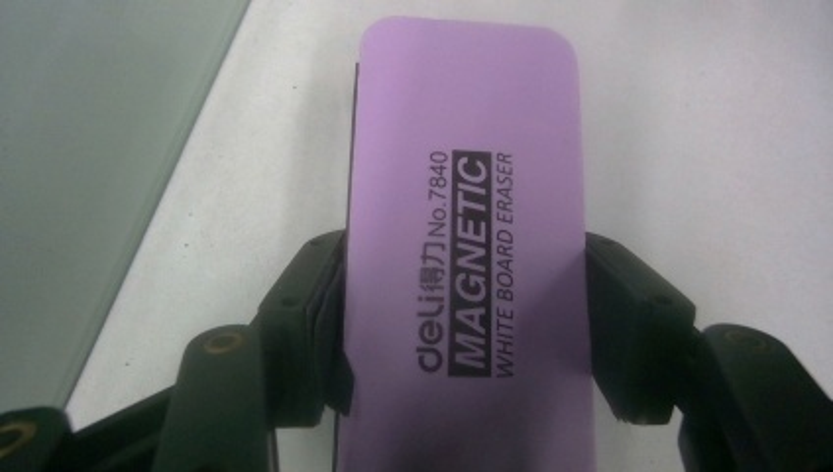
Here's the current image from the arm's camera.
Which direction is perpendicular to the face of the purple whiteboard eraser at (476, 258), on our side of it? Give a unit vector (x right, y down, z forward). (0.09, -0.16, -0.98)
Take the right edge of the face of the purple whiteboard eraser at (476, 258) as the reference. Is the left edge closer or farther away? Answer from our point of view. closer
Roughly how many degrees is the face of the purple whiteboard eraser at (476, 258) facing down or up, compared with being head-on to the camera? up by 6 deg
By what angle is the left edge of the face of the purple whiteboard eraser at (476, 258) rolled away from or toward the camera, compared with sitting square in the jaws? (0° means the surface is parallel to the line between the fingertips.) toward by 5 deg
